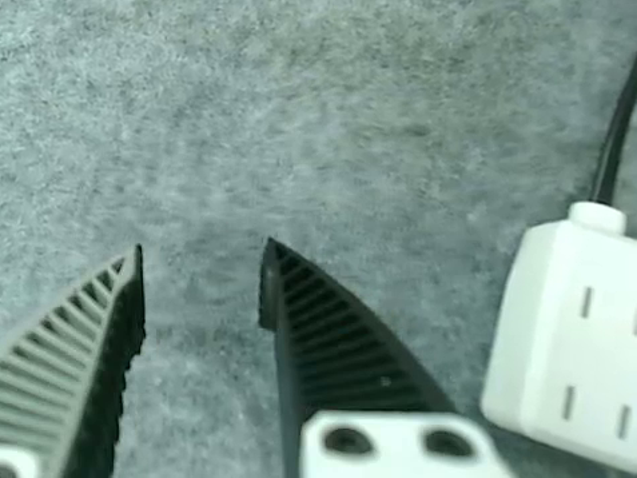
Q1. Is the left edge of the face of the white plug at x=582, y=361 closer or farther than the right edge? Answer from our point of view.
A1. Closer.

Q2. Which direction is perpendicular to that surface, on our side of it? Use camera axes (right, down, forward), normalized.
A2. x=0.07, y=-0.17, z=-0.98

